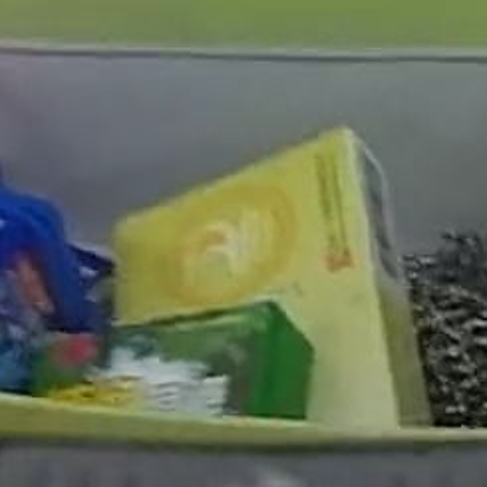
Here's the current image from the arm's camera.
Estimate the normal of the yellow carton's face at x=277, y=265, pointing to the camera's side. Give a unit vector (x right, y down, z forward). [-0.47, -0.60, -0.65]
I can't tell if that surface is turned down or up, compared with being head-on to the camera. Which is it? Up
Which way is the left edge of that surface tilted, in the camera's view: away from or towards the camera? Away from the camera
